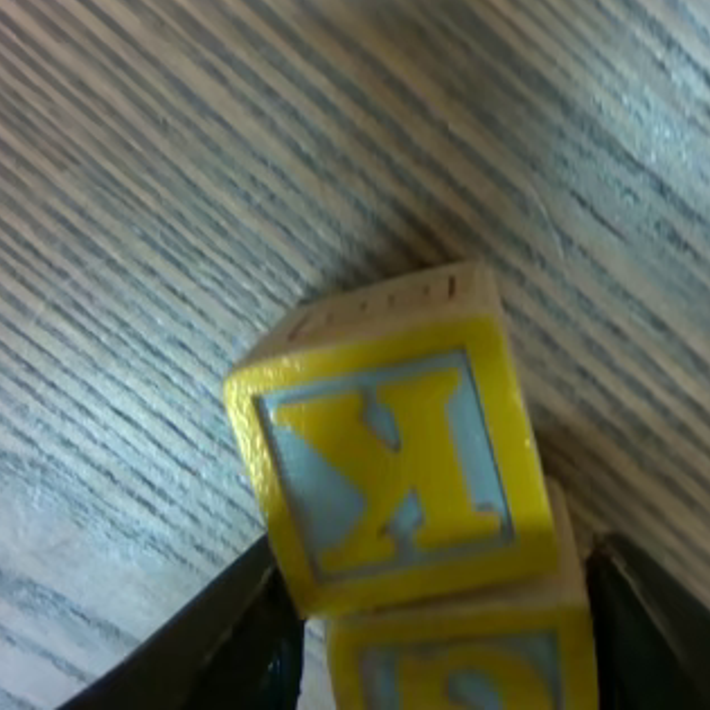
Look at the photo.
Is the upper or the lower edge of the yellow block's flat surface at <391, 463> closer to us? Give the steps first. Normal (right, down, forward): [-0.15, 0.26, -0.95]
Result: The upper edge
